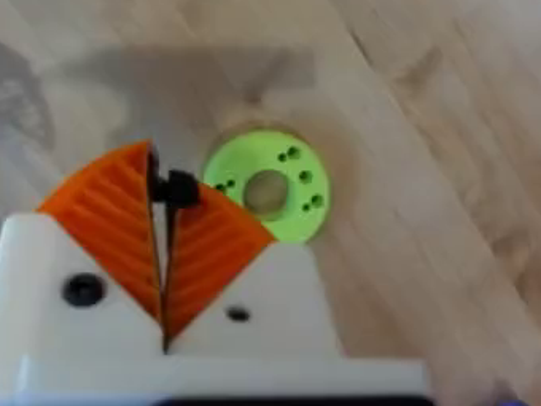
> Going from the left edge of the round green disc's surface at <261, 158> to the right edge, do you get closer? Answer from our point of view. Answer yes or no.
No
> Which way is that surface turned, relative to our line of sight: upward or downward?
Downward
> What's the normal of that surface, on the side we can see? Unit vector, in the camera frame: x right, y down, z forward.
x=0.25, y=0.24, z=-0.94
